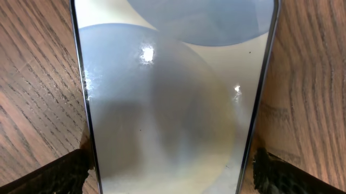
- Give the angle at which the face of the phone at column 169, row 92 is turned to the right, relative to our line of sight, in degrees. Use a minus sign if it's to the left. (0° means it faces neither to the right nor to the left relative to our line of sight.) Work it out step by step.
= Normal (right, down, forward): x=-0.02, y=0.35, z=-0.94
Result: -3
